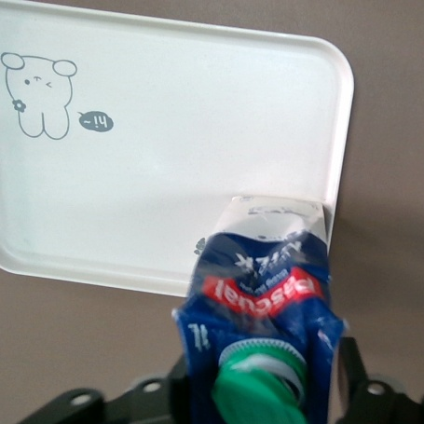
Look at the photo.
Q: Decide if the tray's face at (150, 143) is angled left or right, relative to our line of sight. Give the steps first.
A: Normal (right, down, forward): x=-0.28, y=0.23, z=-0.93
Result: Left
